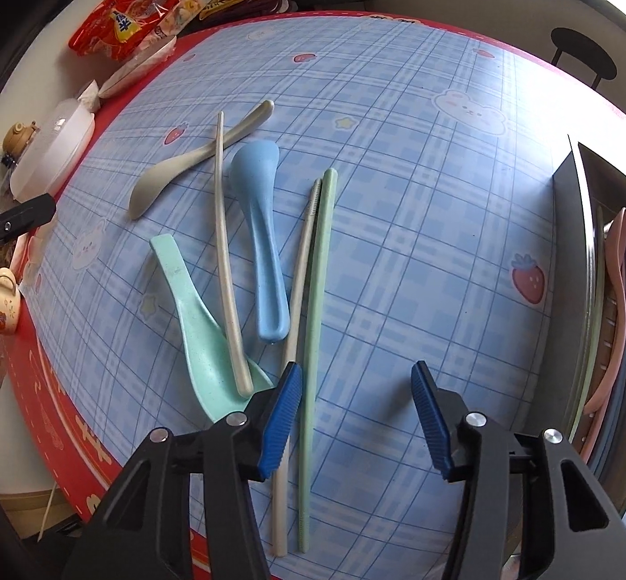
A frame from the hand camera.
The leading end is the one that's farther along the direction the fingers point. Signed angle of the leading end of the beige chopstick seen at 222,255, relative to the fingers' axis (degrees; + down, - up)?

-59

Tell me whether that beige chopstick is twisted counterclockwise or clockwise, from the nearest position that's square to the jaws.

Counterclockwise

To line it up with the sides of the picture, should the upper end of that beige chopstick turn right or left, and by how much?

Turn it 5° right

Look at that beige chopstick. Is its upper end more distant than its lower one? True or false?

True

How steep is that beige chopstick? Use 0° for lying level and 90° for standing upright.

1°

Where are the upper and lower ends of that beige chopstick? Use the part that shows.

221,111 and 248,397

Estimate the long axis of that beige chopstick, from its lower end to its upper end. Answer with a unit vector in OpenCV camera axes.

(-0.24, -0.91, 0.33)

